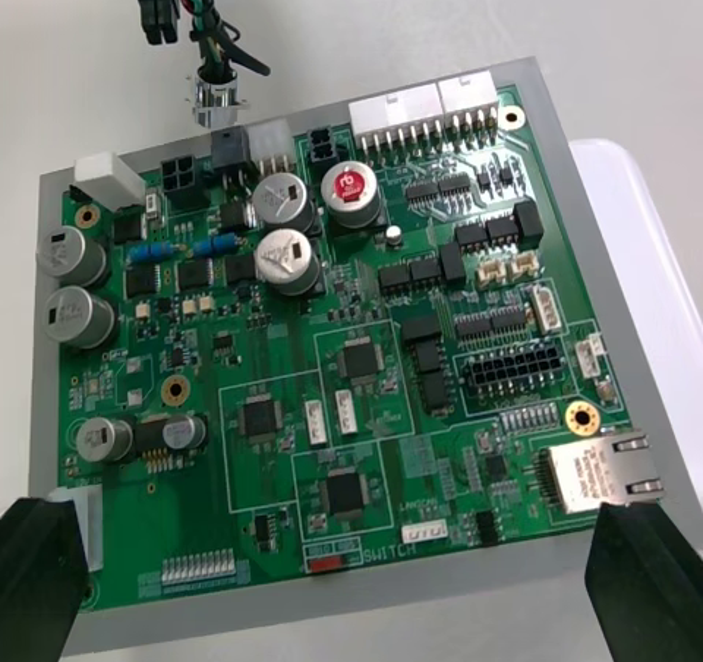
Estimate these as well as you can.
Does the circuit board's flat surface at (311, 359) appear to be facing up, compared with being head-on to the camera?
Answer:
yes
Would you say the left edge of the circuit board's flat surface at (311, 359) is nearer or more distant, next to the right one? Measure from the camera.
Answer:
more distant
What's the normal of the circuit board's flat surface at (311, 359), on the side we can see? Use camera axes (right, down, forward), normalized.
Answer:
[-0.15, -0.20, -0.97]
